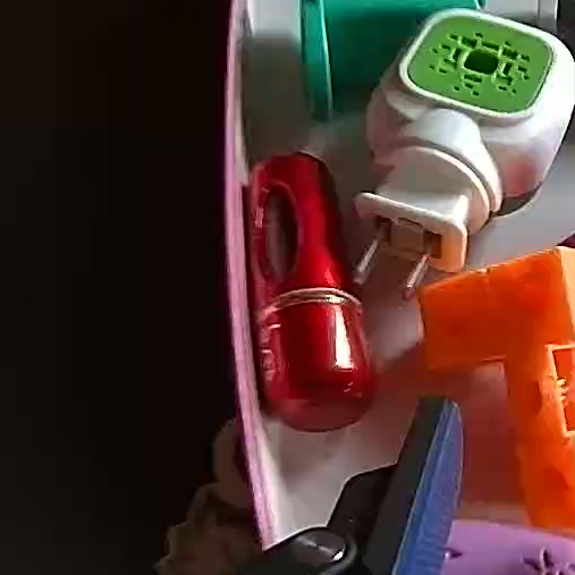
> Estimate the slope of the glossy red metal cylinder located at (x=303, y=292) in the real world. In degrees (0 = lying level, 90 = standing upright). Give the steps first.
Ends: lower (x=324, y=430); upper (x=288, y=152)
Axis, upper to lower (right, down, forward): (0.09, 0.83, -0.55)
Up: (-0.13, -0.53, -0.84)
Result: 1 deg
